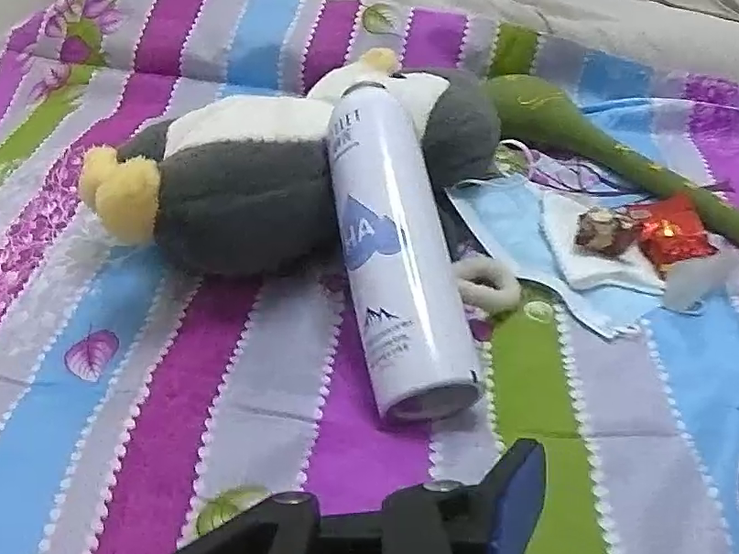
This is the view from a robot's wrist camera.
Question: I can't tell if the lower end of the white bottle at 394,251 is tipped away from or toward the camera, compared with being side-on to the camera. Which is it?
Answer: Toward the camera

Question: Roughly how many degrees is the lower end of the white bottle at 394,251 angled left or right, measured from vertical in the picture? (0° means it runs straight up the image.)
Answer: Right by 13 degrees

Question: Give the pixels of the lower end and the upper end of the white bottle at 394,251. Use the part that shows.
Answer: 437,418 and 362,82

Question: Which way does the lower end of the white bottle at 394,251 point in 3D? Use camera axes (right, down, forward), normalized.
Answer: (0.18, 0.85, -0.50)

